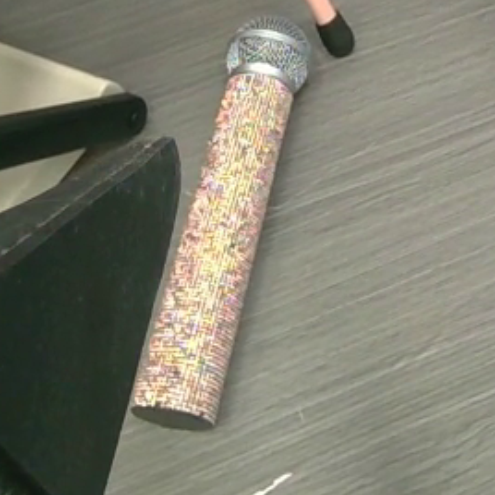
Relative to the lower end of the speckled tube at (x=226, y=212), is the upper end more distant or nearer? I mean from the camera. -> More distant.
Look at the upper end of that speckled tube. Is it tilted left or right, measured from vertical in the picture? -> Right.
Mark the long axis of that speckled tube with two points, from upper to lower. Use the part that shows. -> (x=281, y=19) and (x=166, y=426)
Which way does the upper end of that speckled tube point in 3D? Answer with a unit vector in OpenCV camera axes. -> x=0.21, y=-0.88, z=0.42
